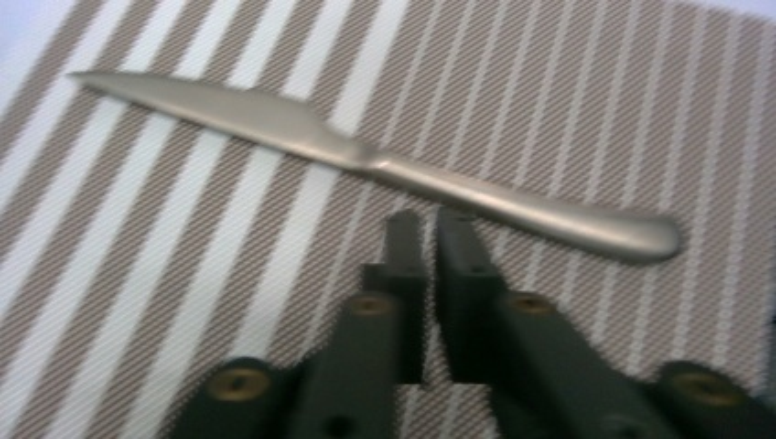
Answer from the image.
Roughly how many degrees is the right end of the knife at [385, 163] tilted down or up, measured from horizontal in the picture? 19° down.
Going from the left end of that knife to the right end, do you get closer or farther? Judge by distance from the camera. Closer.
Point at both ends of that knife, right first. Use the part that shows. [673, 263] and [74, 56]
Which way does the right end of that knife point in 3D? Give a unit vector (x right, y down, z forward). [0.93, 0.34, -0.13]
